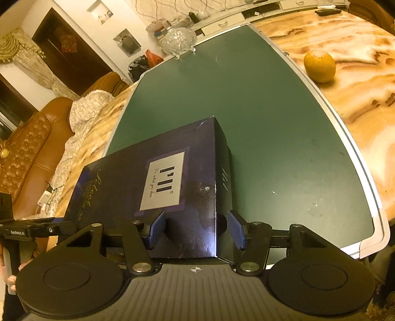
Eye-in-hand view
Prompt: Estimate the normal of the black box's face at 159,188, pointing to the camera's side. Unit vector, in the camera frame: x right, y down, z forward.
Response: (-0.40, -0.59, -0.70)

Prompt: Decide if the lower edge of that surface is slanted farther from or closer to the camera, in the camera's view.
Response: Closer.

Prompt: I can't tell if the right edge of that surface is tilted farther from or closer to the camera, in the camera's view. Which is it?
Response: Closer.

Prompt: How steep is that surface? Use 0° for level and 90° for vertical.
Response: 7°.

